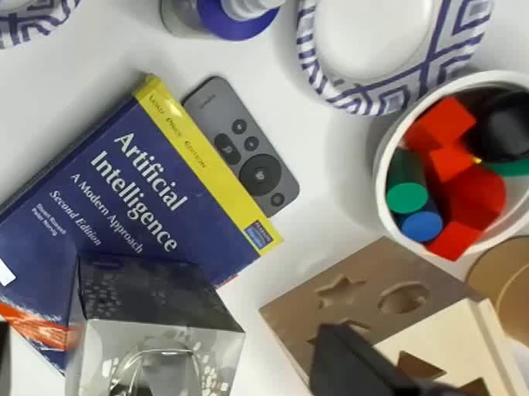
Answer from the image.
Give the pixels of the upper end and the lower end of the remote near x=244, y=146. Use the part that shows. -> x=200, y=86 and x=287, y=205
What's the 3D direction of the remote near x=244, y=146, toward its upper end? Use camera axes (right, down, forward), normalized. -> x=-0.52, y=-0.74, z=-0.42
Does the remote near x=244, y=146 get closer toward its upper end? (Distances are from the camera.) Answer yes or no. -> yes
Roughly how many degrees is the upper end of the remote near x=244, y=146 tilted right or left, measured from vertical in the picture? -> 36 degrees left
